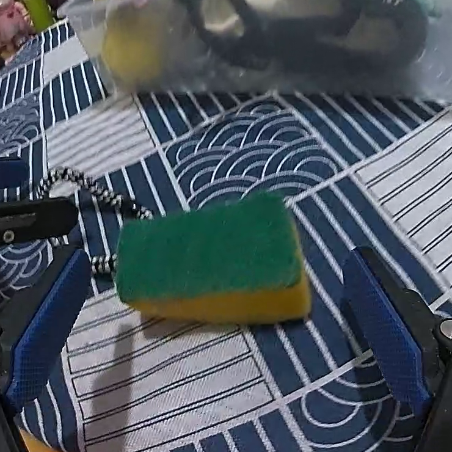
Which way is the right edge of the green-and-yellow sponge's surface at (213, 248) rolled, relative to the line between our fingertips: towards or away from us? towards
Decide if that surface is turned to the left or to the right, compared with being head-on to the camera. left
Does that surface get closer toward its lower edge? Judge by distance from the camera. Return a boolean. true
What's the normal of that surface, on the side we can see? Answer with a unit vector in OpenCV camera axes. x=-0.24, y=-0.48, z=-0.85
